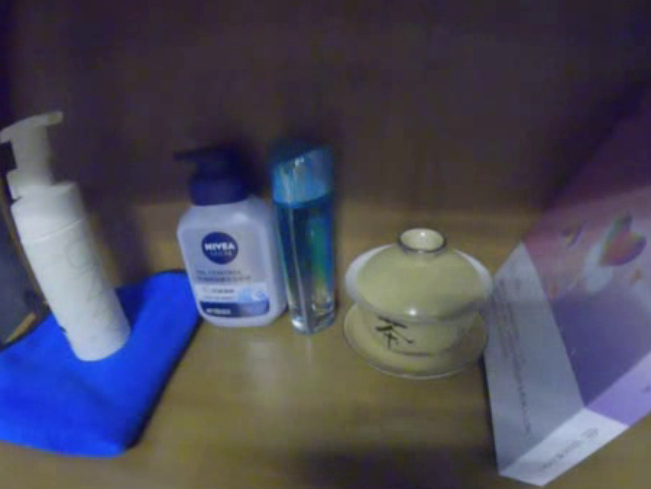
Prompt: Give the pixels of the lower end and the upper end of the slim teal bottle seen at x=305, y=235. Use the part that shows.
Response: x=316, y=333 and x=299, y=138

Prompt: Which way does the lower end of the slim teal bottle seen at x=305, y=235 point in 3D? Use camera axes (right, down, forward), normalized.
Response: (0.05, 0.86, 0.51)

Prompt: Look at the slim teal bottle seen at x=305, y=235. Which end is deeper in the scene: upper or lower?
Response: Lower

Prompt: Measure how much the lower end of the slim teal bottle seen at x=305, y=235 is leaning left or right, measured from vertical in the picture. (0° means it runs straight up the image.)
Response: Right by 5 deg

